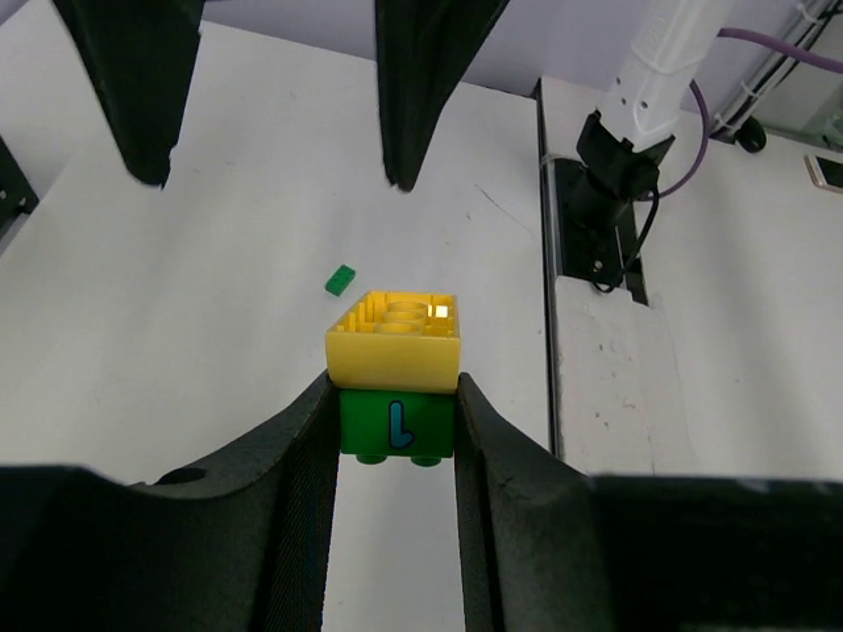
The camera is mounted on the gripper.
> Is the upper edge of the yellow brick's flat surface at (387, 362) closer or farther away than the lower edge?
Closer.
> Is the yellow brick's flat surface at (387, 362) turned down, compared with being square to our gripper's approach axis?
No.
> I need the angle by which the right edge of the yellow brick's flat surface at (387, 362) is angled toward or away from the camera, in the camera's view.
5 degrees toward.
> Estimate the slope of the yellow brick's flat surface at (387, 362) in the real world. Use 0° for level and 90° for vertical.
59 degrees.
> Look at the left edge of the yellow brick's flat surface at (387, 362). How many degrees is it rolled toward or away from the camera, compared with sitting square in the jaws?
0 degrees.
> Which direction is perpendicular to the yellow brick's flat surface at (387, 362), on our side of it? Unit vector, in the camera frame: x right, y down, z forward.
(-0.02, 0.42, -0.91)
